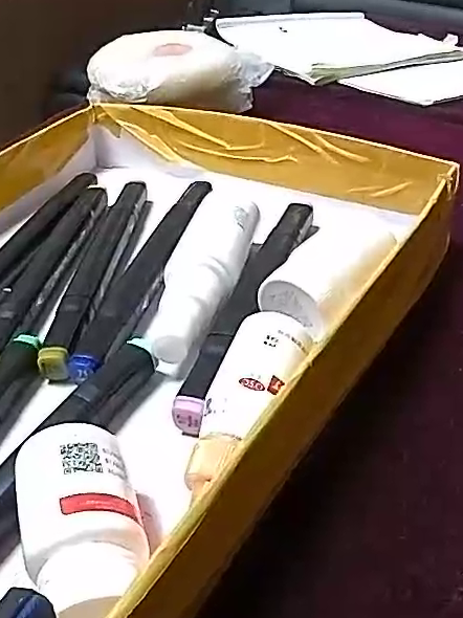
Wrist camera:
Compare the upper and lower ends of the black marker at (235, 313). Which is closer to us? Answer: Lower.
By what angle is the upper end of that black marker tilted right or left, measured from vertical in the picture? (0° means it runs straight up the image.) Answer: Right by 30°.
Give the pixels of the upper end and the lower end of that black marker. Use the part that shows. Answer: (301, 201) and (172, 426)
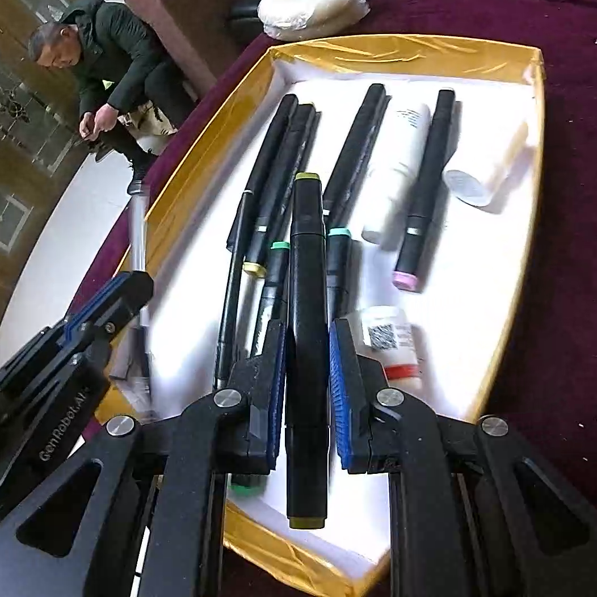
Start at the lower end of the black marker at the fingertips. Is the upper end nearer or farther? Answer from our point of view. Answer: Farther.
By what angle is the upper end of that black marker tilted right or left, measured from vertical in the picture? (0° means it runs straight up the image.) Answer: 0°.
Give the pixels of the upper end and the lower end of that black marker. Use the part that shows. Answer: (306, 173) and (309, 529)
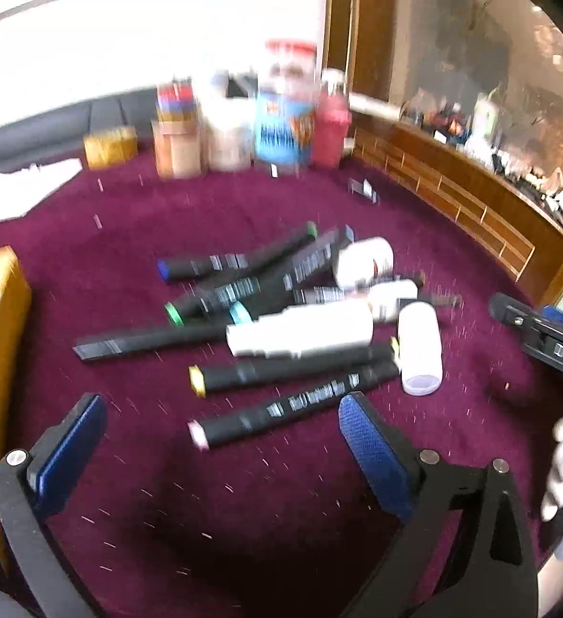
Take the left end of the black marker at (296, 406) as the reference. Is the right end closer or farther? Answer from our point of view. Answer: Farther.
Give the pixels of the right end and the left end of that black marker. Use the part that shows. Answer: (396, 362) and (192, 439)
